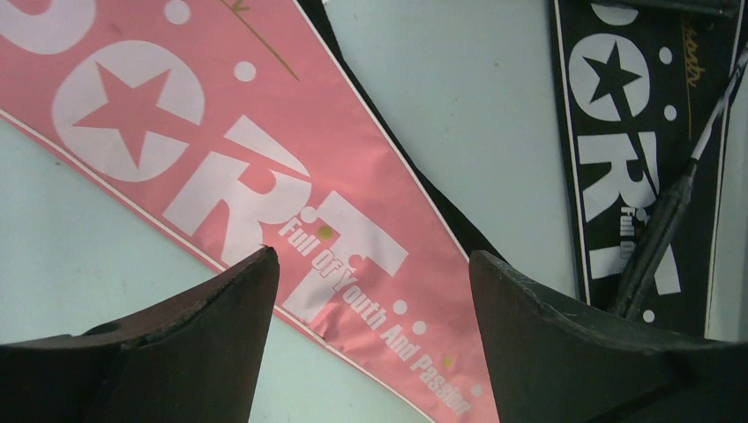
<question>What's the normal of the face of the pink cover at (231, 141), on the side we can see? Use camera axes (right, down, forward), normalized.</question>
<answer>x=0.20, y=0.03, z=-0.98</answer>
